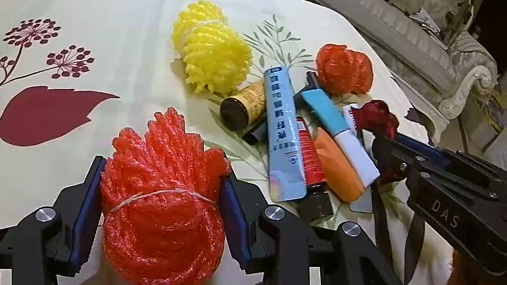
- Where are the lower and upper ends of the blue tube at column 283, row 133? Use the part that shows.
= column 286, row 200 and column 275, row 67
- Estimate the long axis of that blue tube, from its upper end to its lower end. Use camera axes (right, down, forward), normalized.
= (0.05, 0.97, -0.26)
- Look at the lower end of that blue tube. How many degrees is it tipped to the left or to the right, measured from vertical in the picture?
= 5 deg to the right.
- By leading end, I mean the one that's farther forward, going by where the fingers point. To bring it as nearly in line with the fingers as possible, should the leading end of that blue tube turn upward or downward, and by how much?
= Turn it 50 deg downward.
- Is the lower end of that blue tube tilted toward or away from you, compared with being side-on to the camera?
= Toward me.
